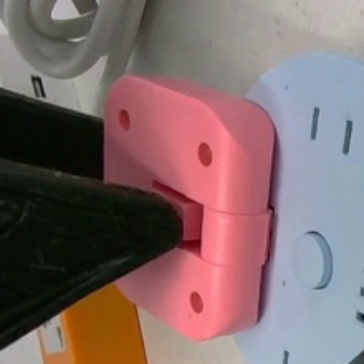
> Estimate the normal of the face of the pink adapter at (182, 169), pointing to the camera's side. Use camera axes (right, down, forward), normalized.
[-0.82, 0.09, -0.56]
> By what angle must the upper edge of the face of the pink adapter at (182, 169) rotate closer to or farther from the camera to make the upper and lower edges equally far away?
Turn it 7° farther from the camera
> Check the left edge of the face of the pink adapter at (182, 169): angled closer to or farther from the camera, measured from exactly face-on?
Farther from the camera
